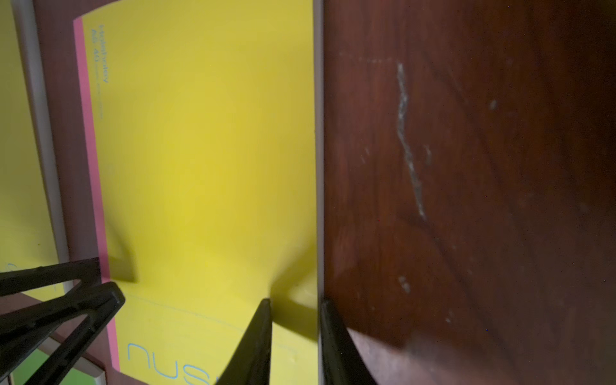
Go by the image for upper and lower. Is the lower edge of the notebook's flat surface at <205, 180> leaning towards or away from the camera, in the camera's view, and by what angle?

8 deg away from the camera.

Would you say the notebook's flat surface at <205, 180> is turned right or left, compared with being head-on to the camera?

Left.

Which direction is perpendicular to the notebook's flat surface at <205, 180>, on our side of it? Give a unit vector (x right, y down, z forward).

x=-0.31, y=0.14, z=-0.94

